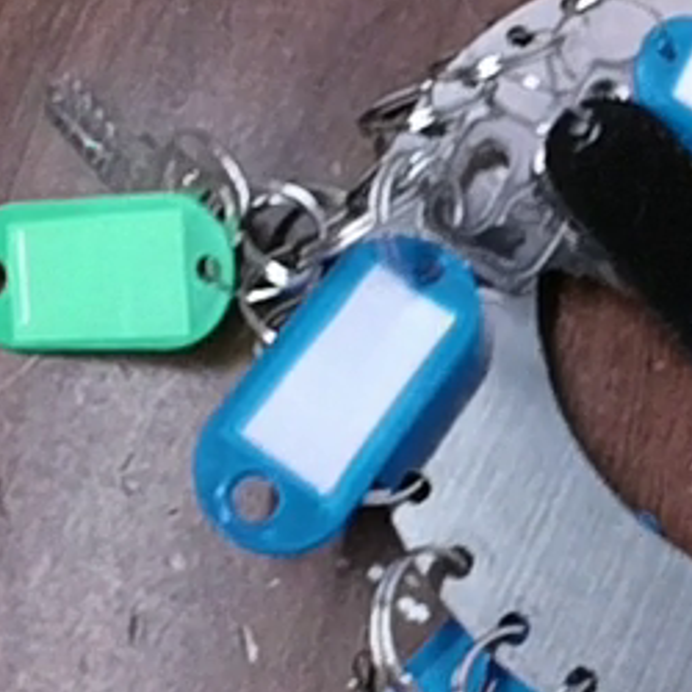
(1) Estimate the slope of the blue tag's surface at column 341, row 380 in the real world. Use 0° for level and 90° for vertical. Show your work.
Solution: Normal (right, down, forward): x=-0.06, y=-0.31, z=-0.95
Up: x=-0.11, y=-0.27, z=-0.96
Result: 4°
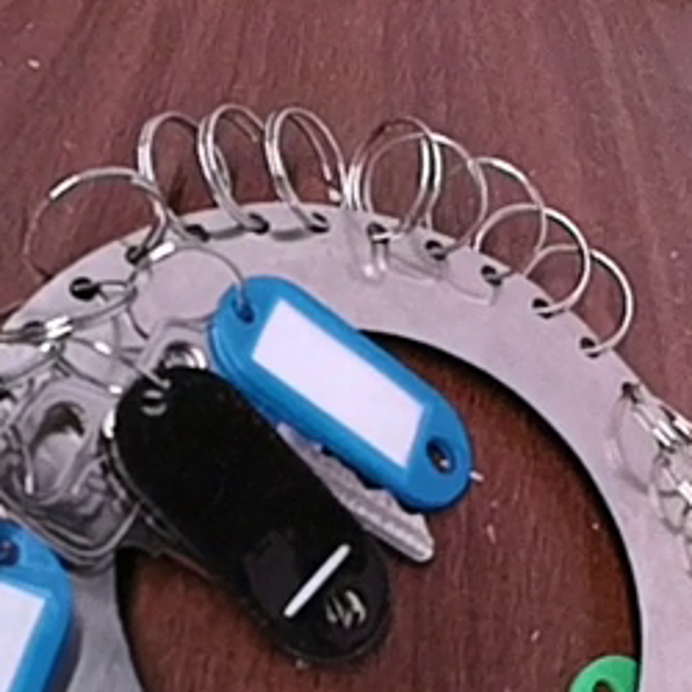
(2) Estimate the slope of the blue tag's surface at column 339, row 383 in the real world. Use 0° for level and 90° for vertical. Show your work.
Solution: Normal (right, down, forward): x=0.49, y=-0.40, z=-0.77
Up: x=0.37, y=-0.51, z=-0.78
Result: 9°
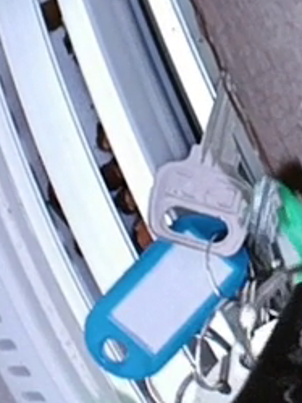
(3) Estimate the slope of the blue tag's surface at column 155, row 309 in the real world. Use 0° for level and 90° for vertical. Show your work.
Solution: Normal (right, down, forward): x=-0.31, y=0.08, z=-0.95
Up: x=-0.64, y=0.29, z=-0.72
Result: 26°
